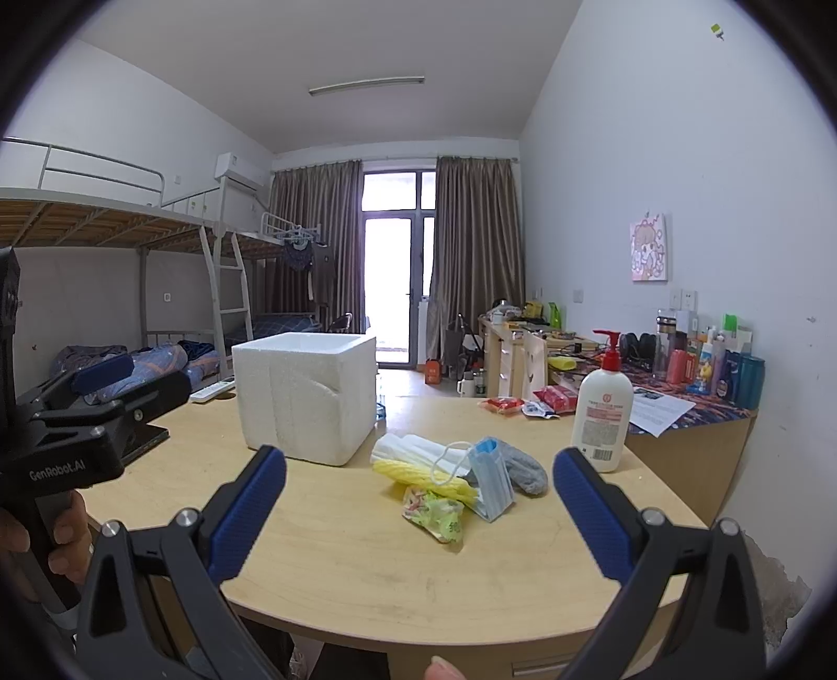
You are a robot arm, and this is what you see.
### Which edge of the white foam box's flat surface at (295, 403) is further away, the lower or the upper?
The lower edge

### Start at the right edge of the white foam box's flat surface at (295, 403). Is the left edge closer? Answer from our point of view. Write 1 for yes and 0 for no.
0

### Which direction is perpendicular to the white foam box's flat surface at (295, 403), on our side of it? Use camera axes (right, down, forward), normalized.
(-0.14, 0.14, -0.98)

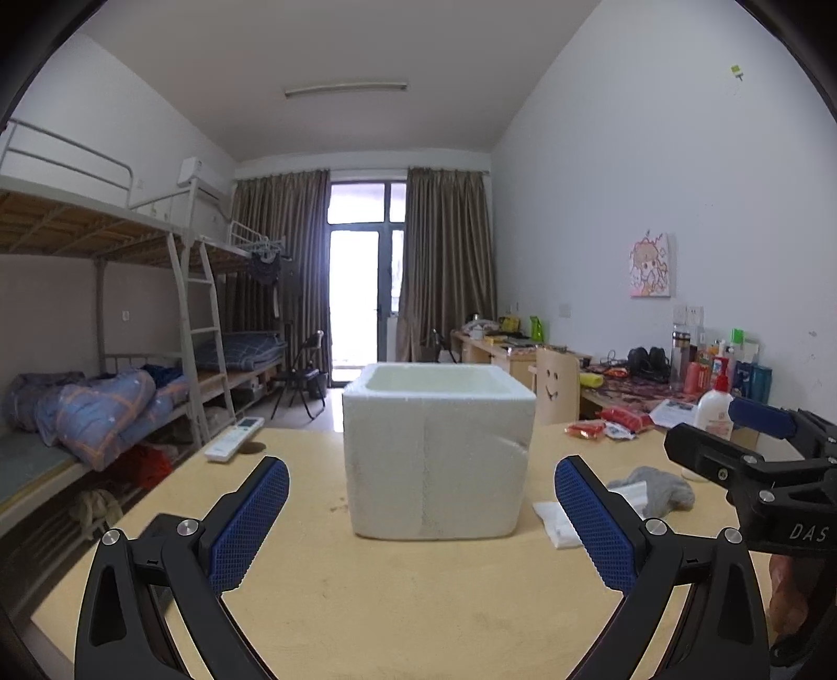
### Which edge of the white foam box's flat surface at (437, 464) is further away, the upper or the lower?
The lower edge

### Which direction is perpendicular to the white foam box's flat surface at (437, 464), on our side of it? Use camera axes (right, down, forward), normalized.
(0.01, 0.10, -0.99)

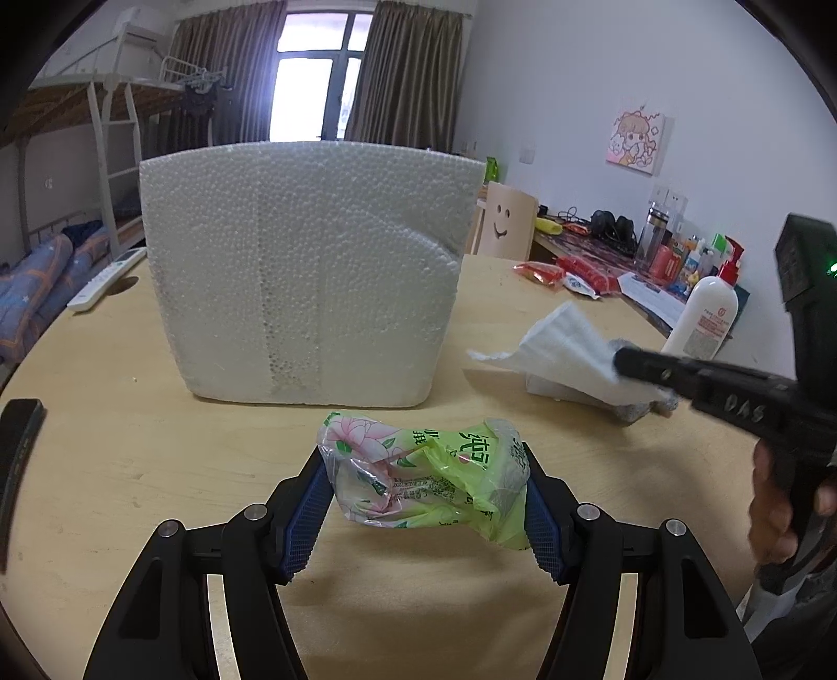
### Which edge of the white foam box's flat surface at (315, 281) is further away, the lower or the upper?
The lower edge

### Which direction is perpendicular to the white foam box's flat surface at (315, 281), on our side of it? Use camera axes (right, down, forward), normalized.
(0.15, 0.58, -0.80)

